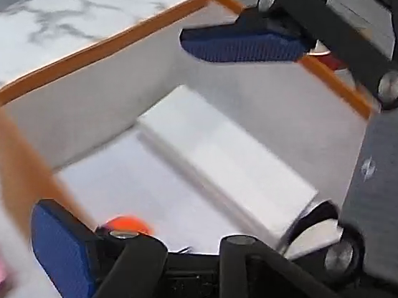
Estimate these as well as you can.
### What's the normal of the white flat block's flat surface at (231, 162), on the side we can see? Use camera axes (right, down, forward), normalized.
(0.21, -0.58, -0.79)

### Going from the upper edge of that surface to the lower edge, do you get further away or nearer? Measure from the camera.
Nearer

